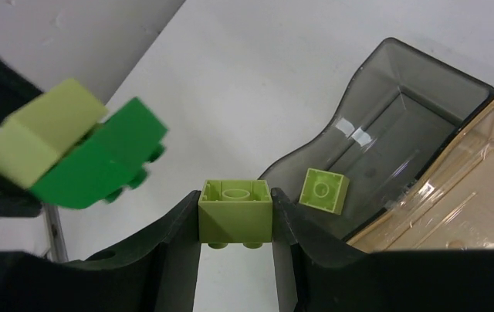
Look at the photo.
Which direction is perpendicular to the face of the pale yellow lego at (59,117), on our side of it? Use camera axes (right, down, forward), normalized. (0.72, -0.43, -0.55)
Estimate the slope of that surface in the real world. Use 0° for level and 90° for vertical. 81 degrees
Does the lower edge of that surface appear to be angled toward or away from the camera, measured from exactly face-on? toward the camera
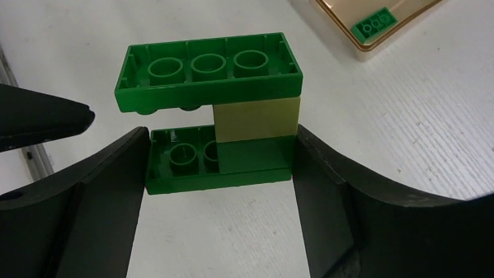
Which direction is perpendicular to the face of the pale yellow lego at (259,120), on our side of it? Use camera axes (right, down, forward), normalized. (0.12, 0.65, -0.75)
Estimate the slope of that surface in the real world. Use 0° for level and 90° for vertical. 45 degrees
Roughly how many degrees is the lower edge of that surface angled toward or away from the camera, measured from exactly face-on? away from the camera by 38 degrees
